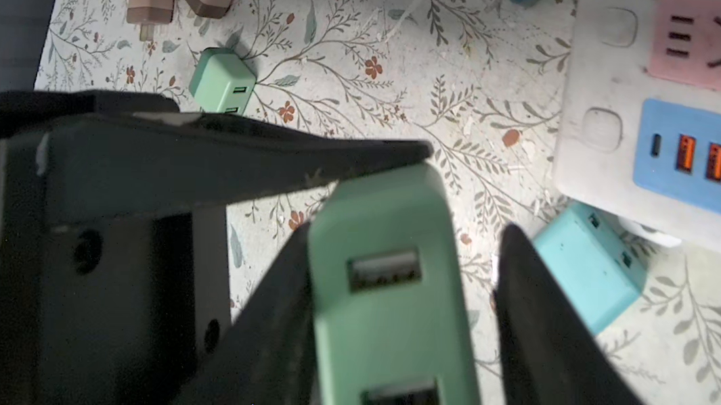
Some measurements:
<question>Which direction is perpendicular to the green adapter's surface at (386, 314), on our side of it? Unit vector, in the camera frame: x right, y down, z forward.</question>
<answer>(-0.07, 0.18, -0.98)</answer>
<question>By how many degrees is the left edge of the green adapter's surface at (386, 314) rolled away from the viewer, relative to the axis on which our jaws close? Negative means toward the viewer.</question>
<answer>-1</answer>
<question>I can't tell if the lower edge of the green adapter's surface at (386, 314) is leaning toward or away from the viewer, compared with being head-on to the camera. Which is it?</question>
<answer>Away</answer>
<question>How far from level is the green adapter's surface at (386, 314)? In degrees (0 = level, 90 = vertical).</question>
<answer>36°</answer>
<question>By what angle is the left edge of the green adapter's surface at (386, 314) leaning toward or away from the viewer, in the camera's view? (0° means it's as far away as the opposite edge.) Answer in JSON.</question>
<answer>{"direction": "away", "degrees": 1}</answer>
